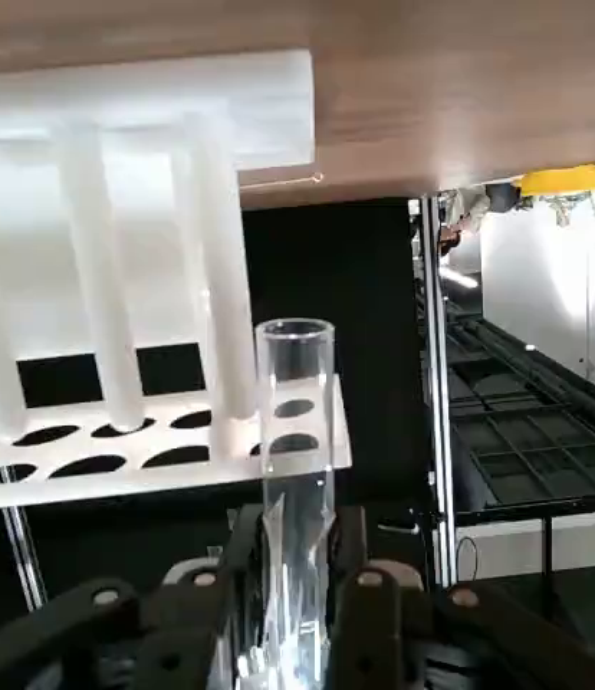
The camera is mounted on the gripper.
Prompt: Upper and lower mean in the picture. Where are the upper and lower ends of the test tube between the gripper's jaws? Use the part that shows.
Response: x=298, y=319 and x=295, y=688

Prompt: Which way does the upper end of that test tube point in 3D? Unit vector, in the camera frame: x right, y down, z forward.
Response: x=0.01, y=-0.98, z=-0.18

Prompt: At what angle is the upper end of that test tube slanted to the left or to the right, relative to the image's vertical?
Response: 0°

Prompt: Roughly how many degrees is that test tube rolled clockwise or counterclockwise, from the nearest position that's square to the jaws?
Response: CW by 2°

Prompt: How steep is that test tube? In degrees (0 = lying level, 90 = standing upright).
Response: 82°

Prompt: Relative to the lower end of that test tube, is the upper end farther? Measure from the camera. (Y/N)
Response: N

